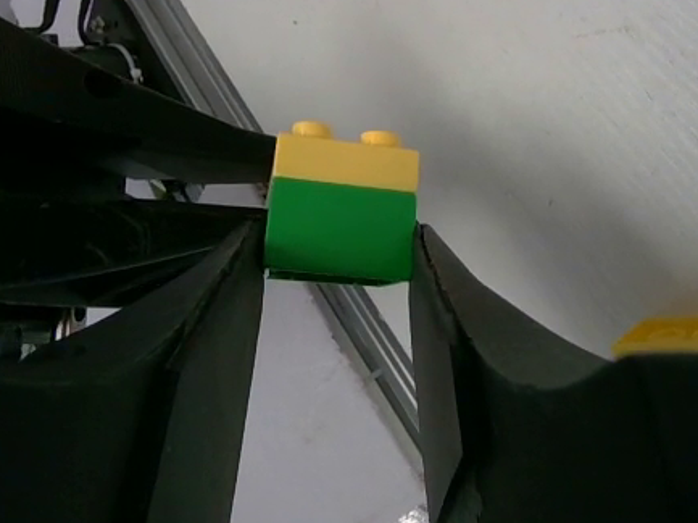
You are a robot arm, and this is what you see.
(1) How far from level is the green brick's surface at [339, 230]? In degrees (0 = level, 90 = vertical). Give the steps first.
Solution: Normal (right, down, forward): x=0.12, y=-0.06, z=-0.99
Up: x=-0.73, y=0.24, z=-0.64
Result: 58°
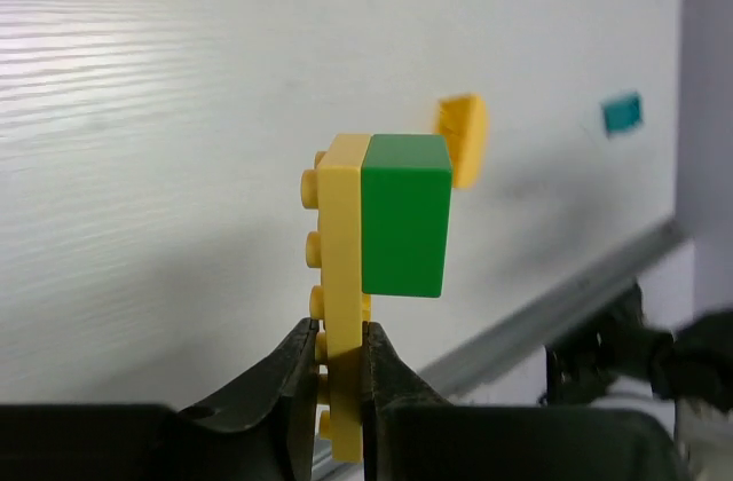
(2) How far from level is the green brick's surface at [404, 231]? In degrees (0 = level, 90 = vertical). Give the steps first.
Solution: Normal (right, down, forward): x=-0.08, y=0.41, z=-0.91
Up: x=0.62, y=0.07, z=-0.78
Result: 46°
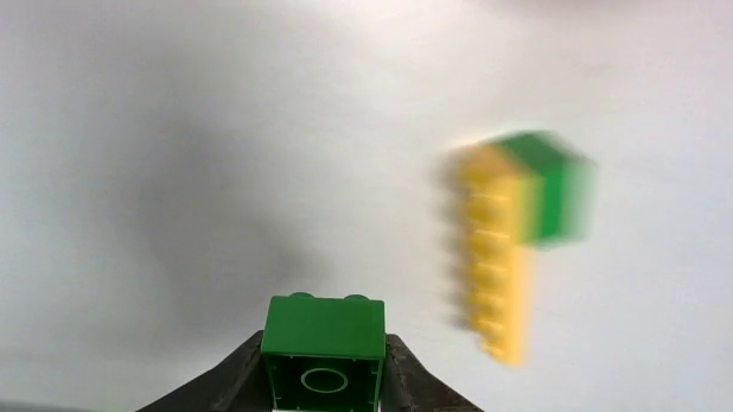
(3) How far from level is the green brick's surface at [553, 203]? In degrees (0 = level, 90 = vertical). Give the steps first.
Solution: Normal (right, down, forward): x=0.20, y=0.45, z=-0.87
Up: x=0.21, y=0.45, z=-0.87
Result: 1°
